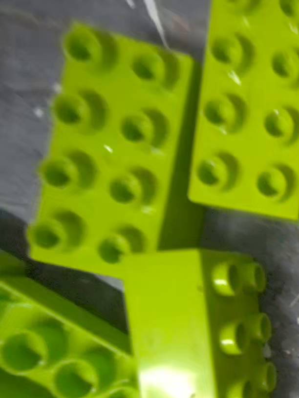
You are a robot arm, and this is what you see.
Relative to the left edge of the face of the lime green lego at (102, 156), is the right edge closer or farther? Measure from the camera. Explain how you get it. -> Normal (right, down, forward): x=-0.55, y=-0.15, z=-0.82
Result: closer
